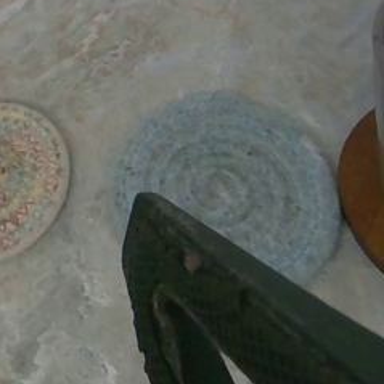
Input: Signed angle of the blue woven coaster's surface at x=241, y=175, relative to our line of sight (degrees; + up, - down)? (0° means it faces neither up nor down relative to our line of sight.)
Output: 24
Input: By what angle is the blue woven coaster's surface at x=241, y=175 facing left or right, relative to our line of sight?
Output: left by 7 degrees
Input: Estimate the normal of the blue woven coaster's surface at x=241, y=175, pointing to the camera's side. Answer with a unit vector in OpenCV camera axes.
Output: [-0.16, -0.39, -0.91]
